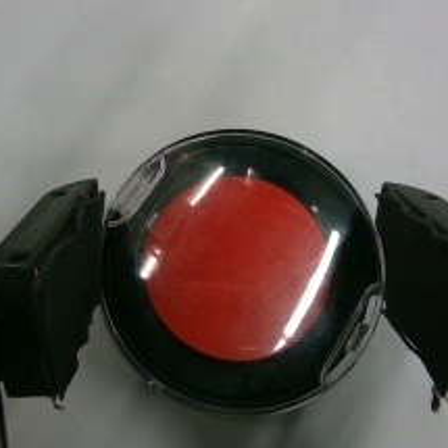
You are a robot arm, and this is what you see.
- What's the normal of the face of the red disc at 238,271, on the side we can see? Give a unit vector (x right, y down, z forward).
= (0.05, -0.30, -0.95)
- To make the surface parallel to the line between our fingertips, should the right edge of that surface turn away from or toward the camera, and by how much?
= 0 deg
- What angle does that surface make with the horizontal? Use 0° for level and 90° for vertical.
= 2 deg
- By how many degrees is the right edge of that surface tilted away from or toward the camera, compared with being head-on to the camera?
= 5 deg away from the camera
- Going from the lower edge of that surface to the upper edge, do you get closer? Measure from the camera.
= no
